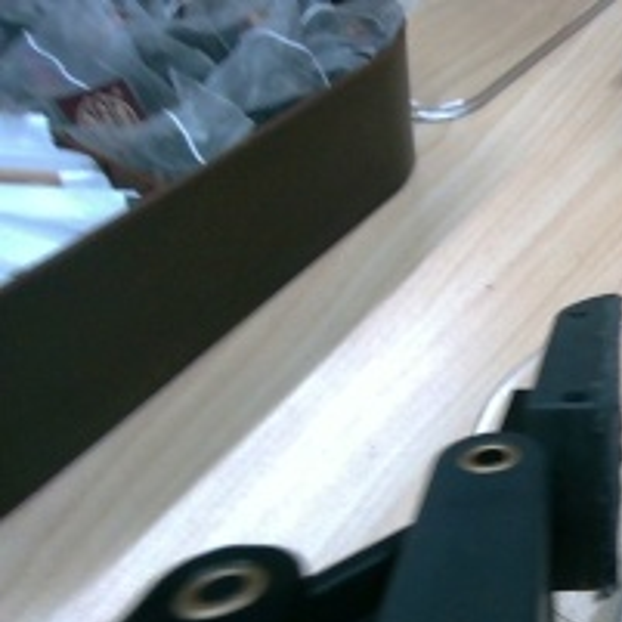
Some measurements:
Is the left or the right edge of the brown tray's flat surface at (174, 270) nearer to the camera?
the left edge
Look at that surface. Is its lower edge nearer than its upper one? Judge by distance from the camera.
no
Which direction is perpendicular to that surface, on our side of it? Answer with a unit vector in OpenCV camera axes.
[0.75, 0.42, -0.51]
